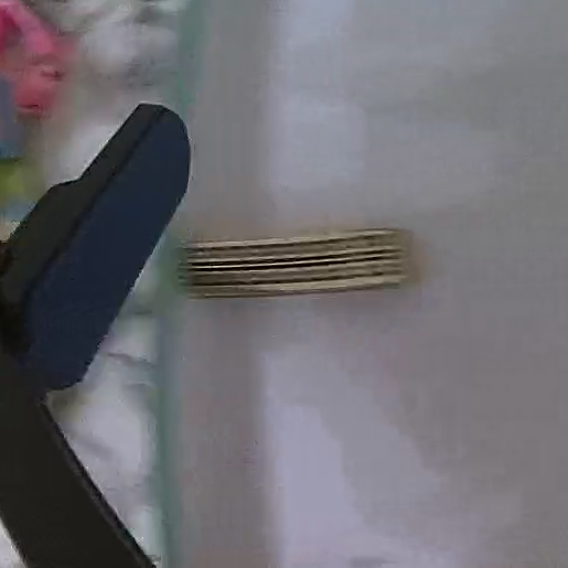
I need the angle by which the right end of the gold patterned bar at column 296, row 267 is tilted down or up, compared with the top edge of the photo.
up by 4 degrees
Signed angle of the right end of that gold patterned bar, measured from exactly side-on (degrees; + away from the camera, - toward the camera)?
-18
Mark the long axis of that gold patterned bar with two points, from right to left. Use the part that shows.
column 414, row 256 and column 178, row 271
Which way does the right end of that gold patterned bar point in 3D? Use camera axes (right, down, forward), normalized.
(0.94, -0.08, -0.32)
